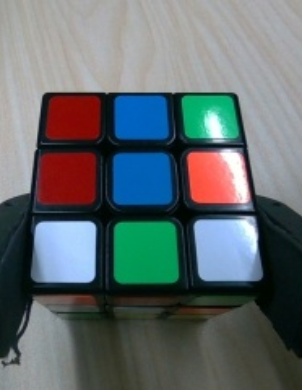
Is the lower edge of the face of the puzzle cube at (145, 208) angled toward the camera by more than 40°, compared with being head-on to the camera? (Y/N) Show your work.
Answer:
Normal (right, down, forward): (0.09, -0.38, -0.92)
Result: N
